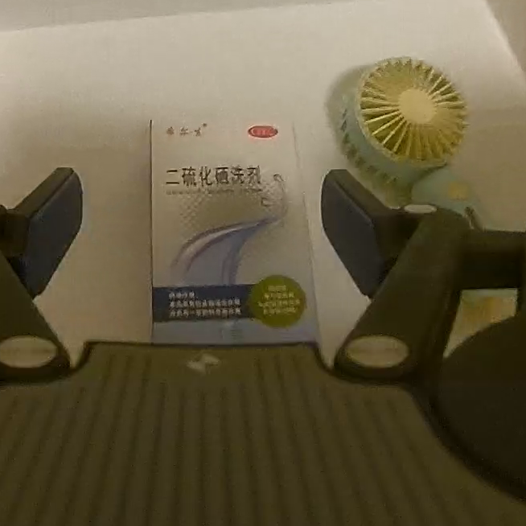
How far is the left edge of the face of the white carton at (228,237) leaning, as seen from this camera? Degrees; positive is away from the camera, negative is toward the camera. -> -6
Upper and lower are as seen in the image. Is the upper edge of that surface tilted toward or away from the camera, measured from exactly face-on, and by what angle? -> 19° away
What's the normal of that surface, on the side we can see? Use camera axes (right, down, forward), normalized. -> [0.15, -0.28, -0.95]
